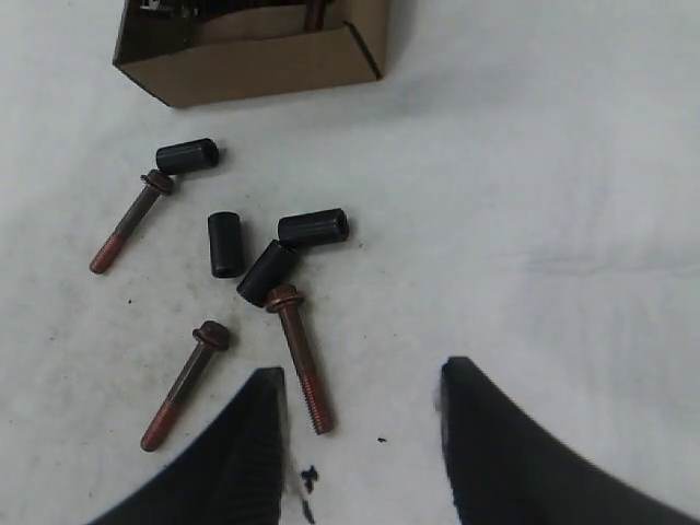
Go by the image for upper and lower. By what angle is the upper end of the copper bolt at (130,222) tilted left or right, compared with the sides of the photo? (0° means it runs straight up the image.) 35° right
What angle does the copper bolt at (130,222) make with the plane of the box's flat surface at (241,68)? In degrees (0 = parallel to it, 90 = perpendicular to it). 50°
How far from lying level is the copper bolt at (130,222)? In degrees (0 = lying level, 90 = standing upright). 2°
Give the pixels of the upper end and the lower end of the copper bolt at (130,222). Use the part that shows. (164,174) and (95,272)
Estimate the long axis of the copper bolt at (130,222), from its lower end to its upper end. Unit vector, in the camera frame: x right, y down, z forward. x=0.58, y=-0.82, z=-0.06
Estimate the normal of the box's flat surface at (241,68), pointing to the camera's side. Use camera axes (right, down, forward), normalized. x=-0.01, y=0.95, z=-0.30
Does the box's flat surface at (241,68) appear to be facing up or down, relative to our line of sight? Down
